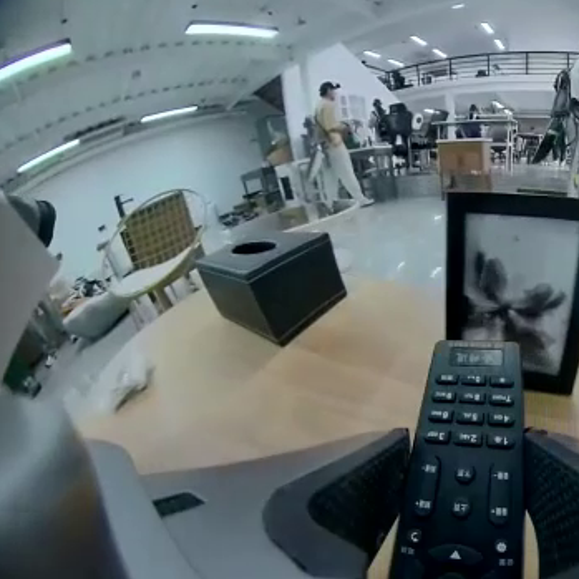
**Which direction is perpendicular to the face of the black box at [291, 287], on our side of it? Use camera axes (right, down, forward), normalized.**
[0.53, 0.18, -0.83]

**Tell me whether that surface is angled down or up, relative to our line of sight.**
down

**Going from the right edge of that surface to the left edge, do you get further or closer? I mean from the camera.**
closer

